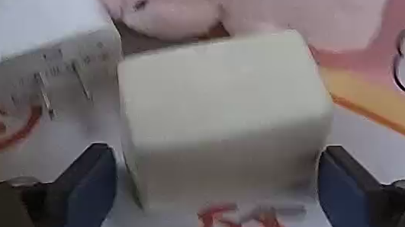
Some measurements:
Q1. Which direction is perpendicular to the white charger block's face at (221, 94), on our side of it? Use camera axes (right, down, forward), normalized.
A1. [0.02, -0.52, -0.85]

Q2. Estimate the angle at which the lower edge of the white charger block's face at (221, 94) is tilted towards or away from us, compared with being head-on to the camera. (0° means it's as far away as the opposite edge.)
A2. towards us by 33 degrees

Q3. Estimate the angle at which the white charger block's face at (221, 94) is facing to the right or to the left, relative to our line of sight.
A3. to the right by 3 degrees

